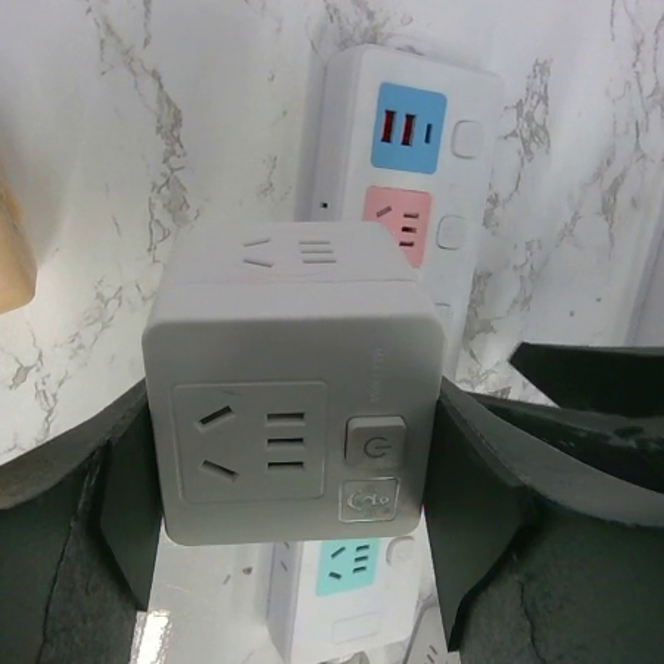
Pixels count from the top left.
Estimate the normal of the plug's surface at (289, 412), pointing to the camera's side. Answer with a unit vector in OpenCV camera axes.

x=0.11, y=0.45, z=-0.89

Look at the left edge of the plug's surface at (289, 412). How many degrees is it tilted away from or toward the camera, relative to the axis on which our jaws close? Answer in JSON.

{"direction": "toward", "degrees": 4}

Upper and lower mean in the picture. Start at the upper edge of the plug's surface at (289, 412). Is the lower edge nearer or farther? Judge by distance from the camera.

Farther

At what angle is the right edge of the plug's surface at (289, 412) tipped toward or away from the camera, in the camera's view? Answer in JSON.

{"direction": "away", "degrees": 3}

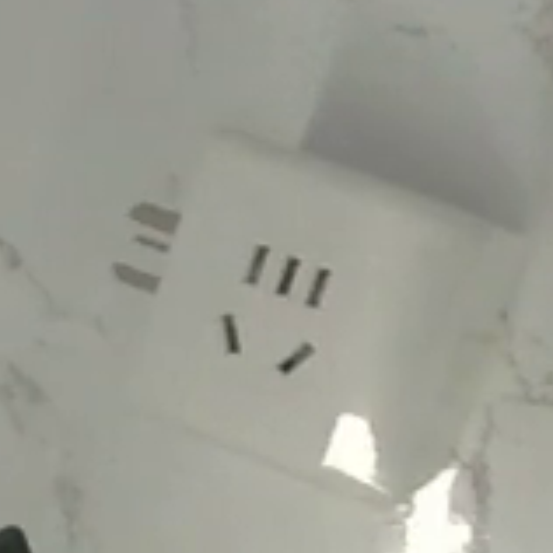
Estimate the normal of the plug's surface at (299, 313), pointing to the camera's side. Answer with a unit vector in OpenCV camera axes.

x=-0.37, y=-0.04, z=-0.93

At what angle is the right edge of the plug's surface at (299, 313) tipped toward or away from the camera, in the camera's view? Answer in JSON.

{"direction": "toward", "degrees": 21}

